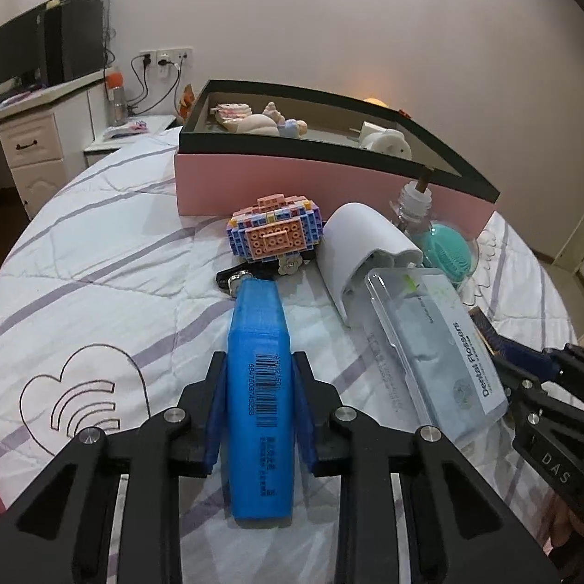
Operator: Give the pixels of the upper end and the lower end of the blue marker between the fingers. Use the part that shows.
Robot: (259,278) and (260,519)
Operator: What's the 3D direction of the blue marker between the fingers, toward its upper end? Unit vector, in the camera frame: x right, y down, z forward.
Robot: [-0.07, -0.84, 0.54]
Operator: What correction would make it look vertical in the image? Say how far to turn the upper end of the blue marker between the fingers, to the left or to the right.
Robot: 0 degrees
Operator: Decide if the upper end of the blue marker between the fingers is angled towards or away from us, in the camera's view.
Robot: away
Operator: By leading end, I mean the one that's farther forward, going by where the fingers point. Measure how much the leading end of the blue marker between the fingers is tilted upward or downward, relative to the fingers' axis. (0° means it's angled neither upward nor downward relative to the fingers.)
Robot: 41 degrees up
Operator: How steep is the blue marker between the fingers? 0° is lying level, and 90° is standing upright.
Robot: 7 degrees
